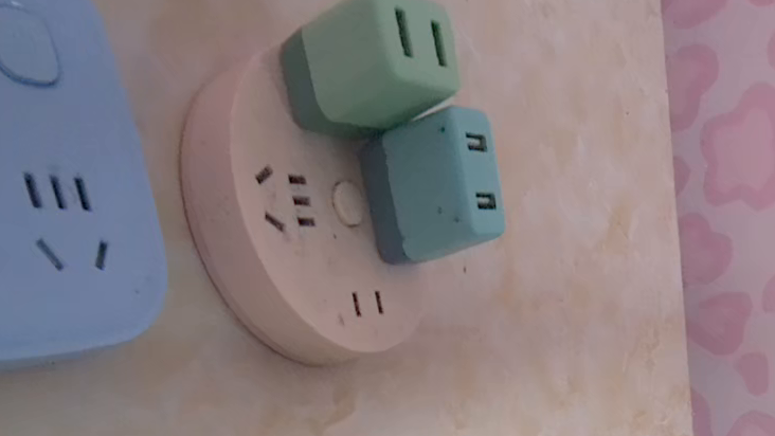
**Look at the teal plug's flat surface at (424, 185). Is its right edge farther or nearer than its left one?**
nearer

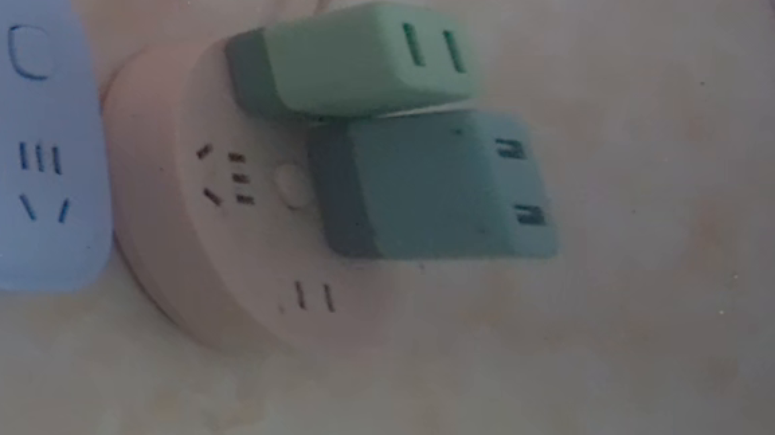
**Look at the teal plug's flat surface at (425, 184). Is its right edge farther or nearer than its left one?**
nearer

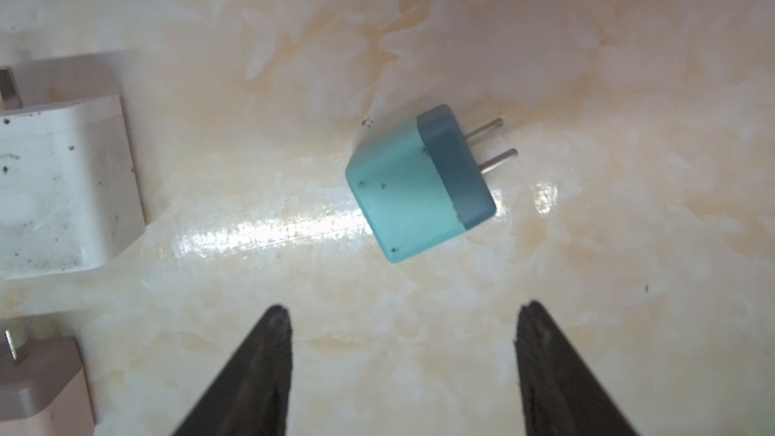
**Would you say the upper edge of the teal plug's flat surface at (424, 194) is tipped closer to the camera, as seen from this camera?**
yep

